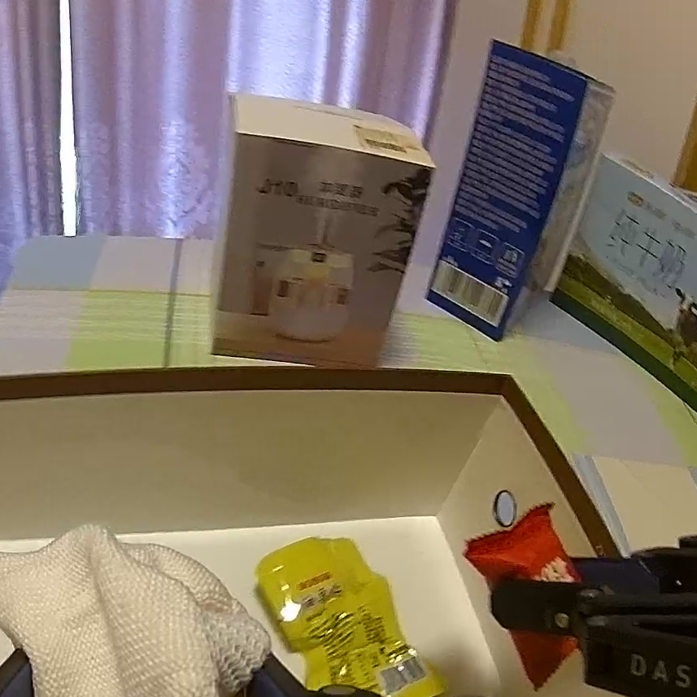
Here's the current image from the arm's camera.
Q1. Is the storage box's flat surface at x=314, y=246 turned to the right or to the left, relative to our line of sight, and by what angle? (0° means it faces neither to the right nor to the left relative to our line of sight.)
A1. Right by 9°.

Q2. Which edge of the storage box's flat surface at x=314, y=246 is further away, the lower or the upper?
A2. Lower.

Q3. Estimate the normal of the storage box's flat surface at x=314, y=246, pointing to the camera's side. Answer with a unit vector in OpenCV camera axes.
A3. [0.16, 0.58, -0.80]

